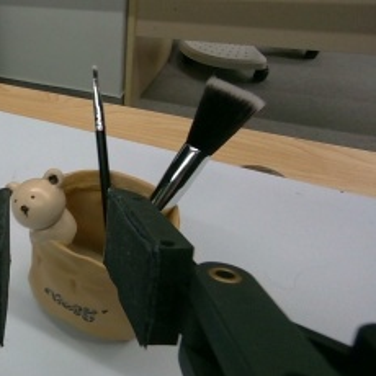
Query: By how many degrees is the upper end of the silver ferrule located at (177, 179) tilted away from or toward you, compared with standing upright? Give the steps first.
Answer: Ends: upper (197, 149); lower (157, 208)
Axis, lower to upper (right, down, forward): [0.53, -0.84, -0.14]
Up: [0.16, -0.74, -0.65]
Result: Away by 31°
